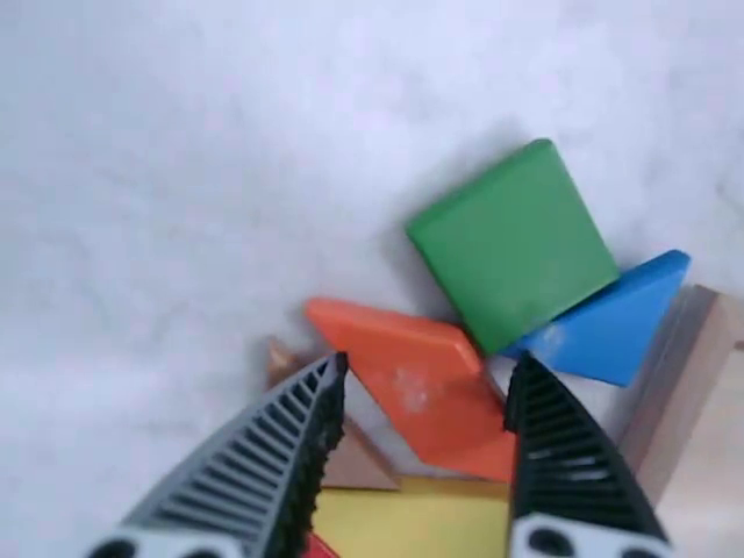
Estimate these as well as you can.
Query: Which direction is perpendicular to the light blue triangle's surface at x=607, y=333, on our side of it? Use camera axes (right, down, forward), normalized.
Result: x=0.07, y=0.31, z=-0.95
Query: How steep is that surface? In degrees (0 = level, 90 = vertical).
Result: 4 deg
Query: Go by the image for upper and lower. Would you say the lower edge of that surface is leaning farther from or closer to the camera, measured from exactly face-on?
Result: farther from the camera
